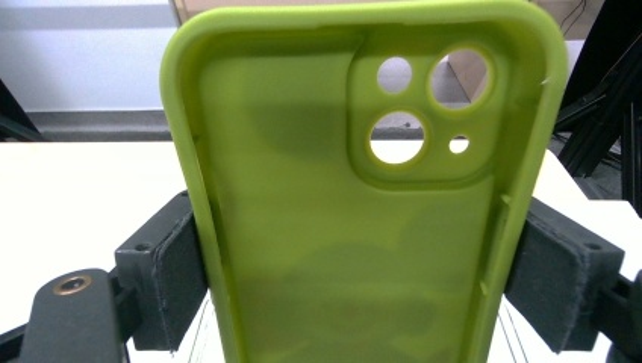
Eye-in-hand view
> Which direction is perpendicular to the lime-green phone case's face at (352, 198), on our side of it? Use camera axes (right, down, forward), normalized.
(-0.01, 0.39, -0.92)
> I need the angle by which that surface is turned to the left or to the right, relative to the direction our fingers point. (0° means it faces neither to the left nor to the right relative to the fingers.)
1° left
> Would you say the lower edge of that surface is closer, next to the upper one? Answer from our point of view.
no
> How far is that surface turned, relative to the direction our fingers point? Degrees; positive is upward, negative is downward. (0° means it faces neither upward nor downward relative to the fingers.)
-5
